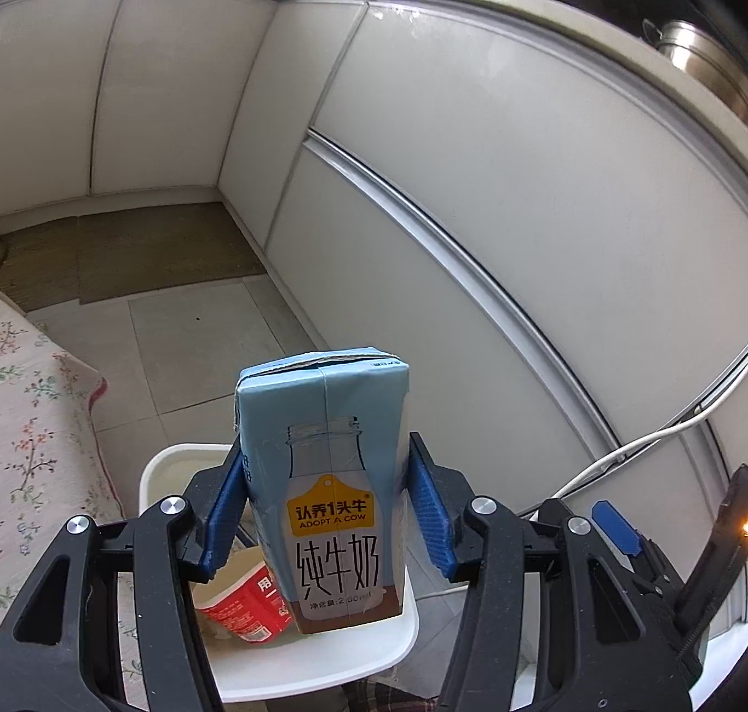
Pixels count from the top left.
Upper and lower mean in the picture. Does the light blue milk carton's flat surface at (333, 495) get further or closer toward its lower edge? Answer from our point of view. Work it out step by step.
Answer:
Normal (right, down, forward): (0.26, 0.17, -0.95)
Result: Further.
